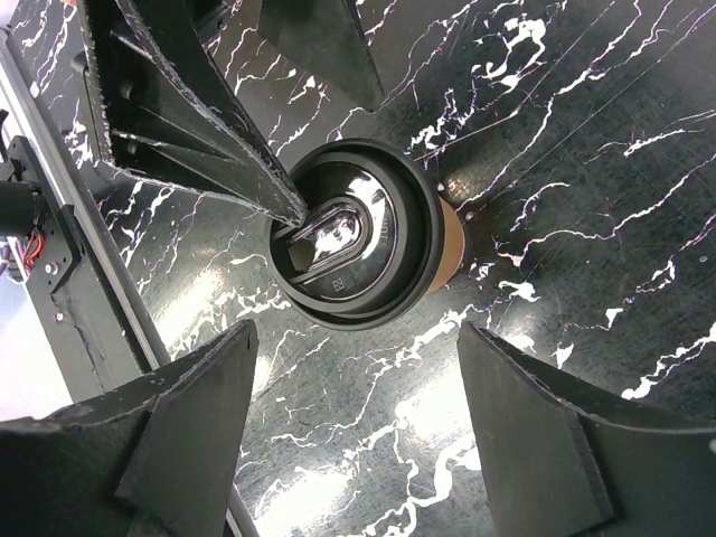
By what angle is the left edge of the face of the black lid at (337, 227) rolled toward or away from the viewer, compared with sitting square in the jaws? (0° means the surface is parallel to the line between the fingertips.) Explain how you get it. Normal (right, down, forward): (-0.46, 0.05, -0.89)
Line between the fingertips: (1.00, -0.01, -0.01)
Result: 26 deg away from the viewer.
